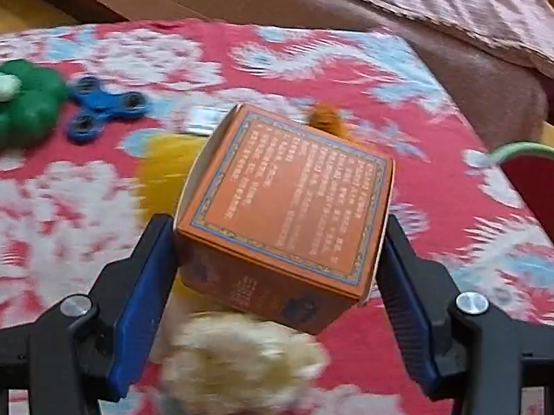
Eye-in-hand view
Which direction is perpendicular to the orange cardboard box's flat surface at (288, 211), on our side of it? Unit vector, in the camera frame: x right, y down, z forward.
[0.12, -0.41, -0.90]
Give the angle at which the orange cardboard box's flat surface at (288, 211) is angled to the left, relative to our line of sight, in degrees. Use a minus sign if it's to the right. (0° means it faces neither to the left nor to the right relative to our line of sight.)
-9
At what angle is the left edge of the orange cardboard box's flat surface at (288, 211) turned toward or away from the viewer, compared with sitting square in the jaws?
toward the viewer by 6 deg
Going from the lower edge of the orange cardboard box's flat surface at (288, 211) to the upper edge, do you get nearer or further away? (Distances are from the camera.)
further away
